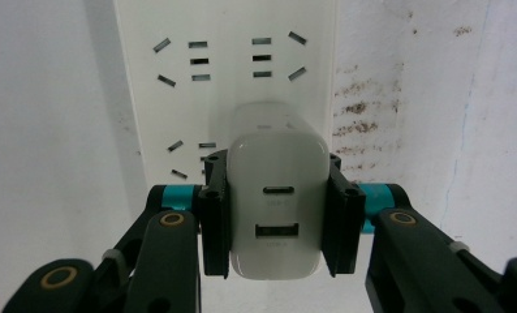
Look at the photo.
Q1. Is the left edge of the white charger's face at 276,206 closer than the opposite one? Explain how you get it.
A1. Normal (right, down, forward): [0.09, 0.29, -0.95]
Result: yes

